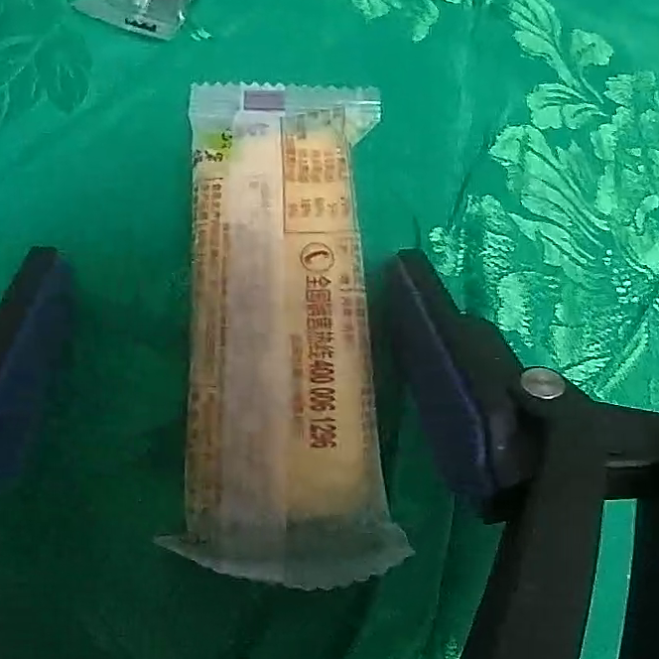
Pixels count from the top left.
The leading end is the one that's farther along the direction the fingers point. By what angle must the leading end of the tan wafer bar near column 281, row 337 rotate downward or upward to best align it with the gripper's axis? Turn it 37° downward
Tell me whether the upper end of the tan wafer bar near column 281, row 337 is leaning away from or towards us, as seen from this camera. Away from us
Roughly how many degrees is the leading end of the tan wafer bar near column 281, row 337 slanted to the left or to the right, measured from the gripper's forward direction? 1° to the right
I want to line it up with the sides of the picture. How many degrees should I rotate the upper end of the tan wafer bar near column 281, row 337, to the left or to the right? Turn it 1° to the right
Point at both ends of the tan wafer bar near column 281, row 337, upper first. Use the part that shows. column 271, row 79 and column 283, row 591
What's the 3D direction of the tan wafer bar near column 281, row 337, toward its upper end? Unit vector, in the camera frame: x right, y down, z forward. (-0.07, -0.95, 0.30)
